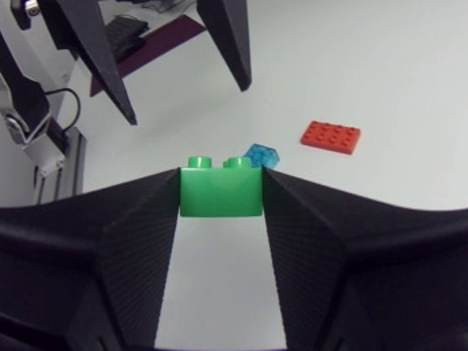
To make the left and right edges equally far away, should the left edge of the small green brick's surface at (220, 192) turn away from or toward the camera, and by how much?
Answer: Turn it away from the camera by 1°
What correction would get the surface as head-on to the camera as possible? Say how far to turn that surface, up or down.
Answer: Turn it up by 11°
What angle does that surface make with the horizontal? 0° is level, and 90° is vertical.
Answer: 53°
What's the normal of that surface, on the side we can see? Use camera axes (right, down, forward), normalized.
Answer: x=0.06, y=0.13, z=-0.99
